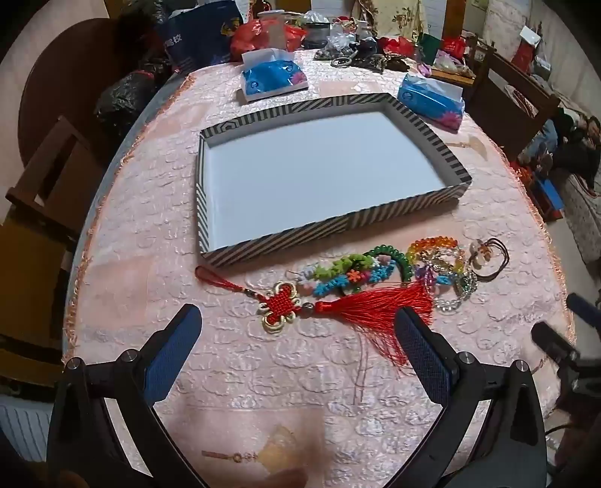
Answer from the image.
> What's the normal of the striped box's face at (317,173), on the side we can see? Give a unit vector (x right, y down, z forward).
[-0.07, -0.45, -0.89]
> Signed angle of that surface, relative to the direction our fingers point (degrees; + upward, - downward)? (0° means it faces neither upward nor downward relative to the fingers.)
41
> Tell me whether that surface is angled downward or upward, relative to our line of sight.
Up.
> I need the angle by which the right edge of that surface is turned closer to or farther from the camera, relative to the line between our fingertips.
Closer by 6°.
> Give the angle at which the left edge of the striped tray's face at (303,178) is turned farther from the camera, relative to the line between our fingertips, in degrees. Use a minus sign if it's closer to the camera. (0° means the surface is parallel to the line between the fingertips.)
6
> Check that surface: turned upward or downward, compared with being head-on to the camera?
Up.
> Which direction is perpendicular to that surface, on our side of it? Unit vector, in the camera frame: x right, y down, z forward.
[-0.07, -0.45, -0.89]
